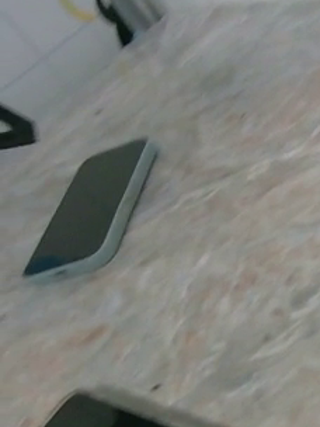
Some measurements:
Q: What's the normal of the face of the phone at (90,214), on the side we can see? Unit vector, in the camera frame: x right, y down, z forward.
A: (-0.59, -0.68, -0.45)
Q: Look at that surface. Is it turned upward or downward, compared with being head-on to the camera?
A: upward
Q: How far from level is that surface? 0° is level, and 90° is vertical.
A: 1°
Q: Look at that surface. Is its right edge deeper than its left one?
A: no
